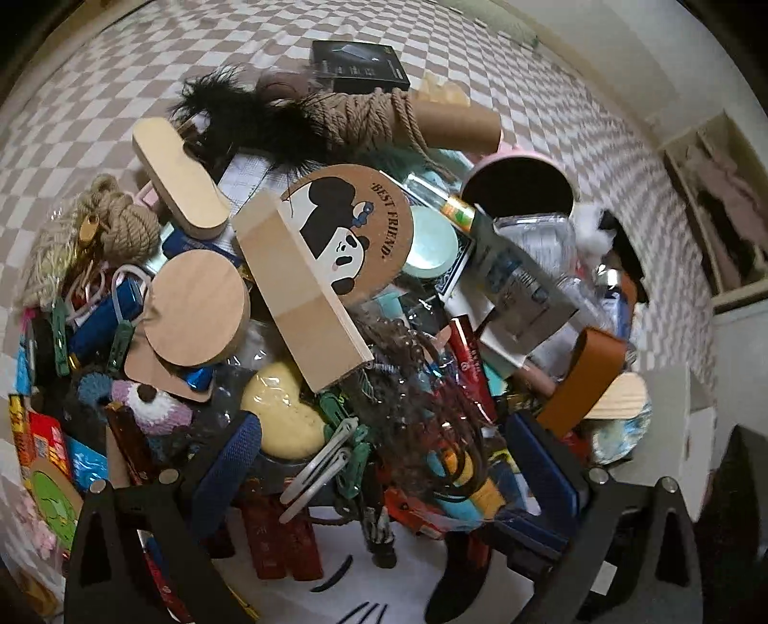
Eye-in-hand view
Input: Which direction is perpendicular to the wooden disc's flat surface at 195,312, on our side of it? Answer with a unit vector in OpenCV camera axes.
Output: x=0.23, y=-0.22, z=-0.95
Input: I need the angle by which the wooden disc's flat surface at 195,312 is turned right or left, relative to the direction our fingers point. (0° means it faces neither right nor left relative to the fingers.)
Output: right by 13°
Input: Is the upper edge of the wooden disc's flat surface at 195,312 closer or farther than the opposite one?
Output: farther
